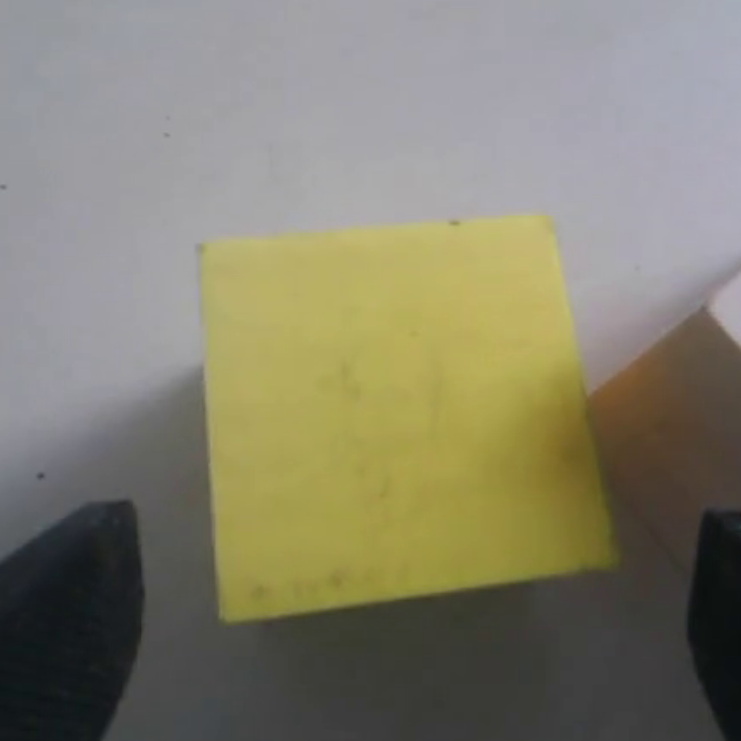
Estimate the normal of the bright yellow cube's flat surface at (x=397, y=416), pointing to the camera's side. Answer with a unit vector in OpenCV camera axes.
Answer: x=0.05, y=-0.27, z=-0.96
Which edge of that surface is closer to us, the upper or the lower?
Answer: The lower edge.
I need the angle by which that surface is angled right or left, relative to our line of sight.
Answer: Right by 4°.
